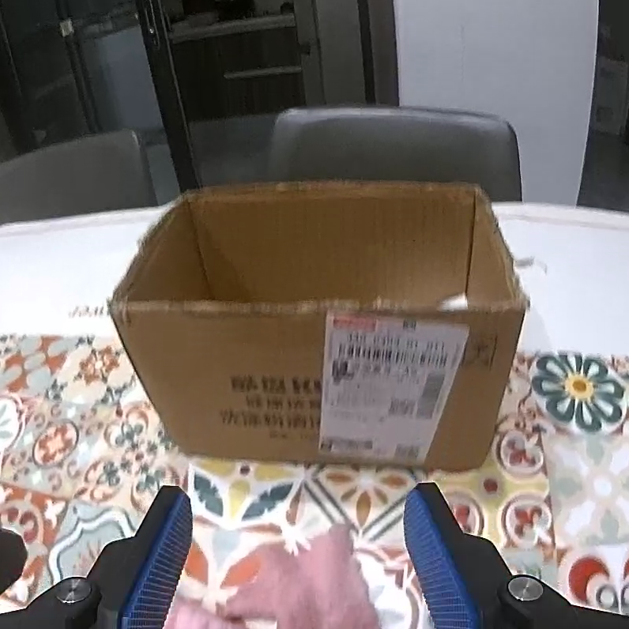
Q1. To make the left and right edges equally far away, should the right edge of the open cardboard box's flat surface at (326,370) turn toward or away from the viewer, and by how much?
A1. turn it 9° away from the viewer

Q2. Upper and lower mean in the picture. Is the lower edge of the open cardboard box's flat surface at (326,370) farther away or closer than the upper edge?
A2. farther away

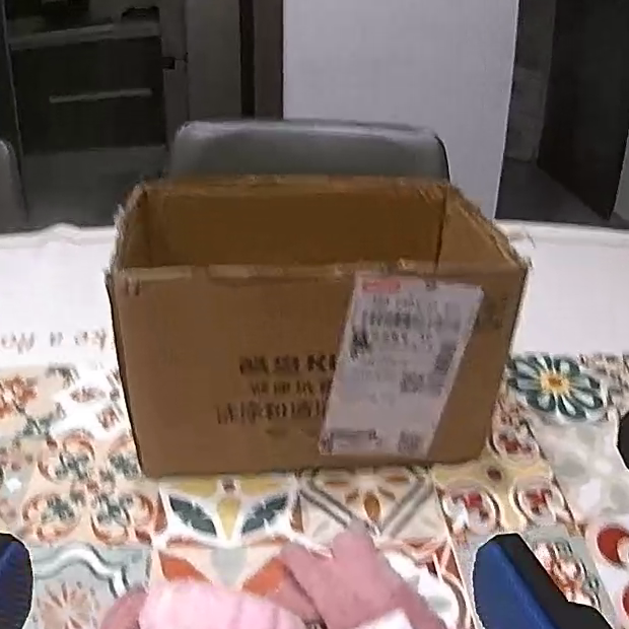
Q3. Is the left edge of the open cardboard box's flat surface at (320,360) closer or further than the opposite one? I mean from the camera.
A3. closer

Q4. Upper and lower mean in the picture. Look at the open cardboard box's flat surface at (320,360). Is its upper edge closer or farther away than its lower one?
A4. closer

